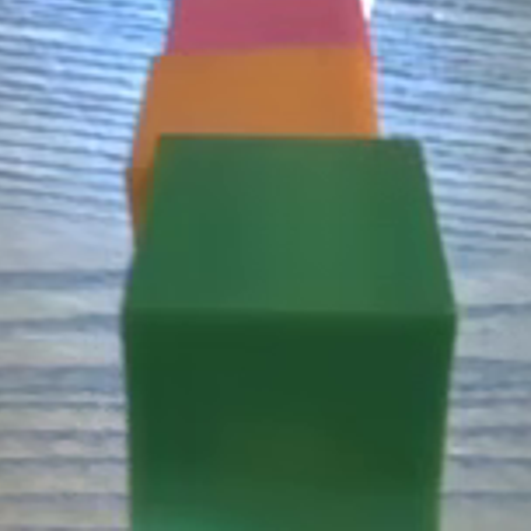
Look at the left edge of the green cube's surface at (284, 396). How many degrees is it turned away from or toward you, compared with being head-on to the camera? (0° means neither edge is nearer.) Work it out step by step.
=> Normal (right, down, forward): (-0.03, 0.54, -0.84)
Result: away from me by 2°
